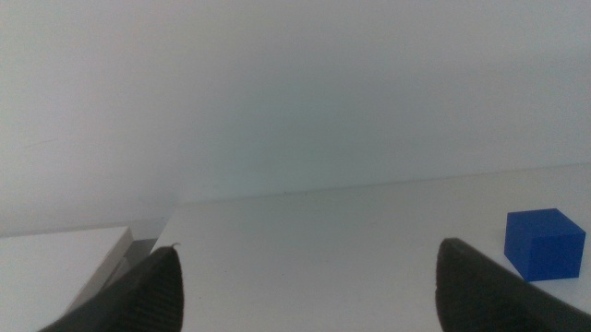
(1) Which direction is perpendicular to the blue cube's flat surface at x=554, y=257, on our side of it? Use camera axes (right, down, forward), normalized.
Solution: (-0.02, 0.32, -0.95)
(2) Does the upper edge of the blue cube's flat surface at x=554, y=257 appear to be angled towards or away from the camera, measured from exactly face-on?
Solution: Towards the camera
